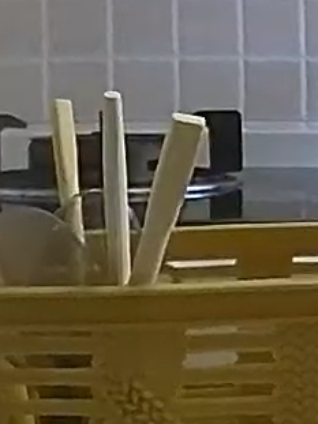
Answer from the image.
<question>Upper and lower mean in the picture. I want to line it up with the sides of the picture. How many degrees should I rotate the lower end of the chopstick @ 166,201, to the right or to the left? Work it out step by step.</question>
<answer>Ends: lower 137,286; upper 194,116
Result: Turn it to the right by 18°.</answer>
